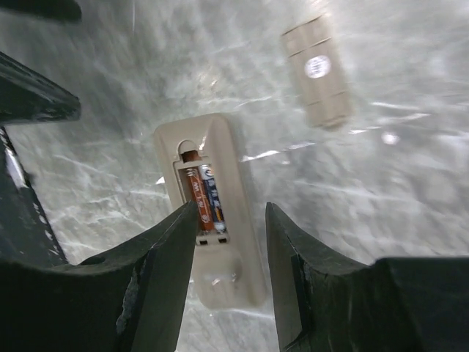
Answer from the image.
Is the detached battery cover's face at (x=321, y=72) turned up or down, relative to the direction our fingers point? up
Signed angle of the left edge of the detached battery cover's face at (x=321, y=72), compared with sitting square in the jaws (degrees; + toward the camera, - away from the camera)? -10
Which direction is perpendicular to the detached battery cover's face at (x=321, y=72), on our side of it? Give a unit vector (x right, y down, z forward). (-0.20, 0.27, -0.94)
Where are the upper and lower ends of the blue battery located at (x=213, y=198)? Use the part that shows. (x=205, y=164) and (x=221, y=232)
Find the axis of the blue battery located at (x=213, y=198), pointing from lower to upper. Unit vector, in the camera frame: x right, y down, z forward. (-0.21, -0.95, -0.24)
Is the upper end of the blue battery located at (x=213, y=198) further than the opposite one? no
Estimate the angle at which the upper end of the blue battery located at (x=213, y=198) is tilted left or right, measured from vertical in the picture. left by 14 degrees
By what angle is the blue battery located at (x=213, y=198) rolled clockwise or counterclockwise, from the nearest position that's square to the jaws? counterclockwise by 14 degrees
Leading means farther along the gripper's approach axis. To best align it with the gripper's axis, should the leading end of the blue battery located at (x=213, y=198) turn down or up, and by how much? turn it down by 54 degrees
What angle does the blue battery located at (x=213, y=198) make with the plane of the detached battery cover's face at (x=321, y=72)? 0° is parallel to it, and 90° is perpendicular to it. 1 degree
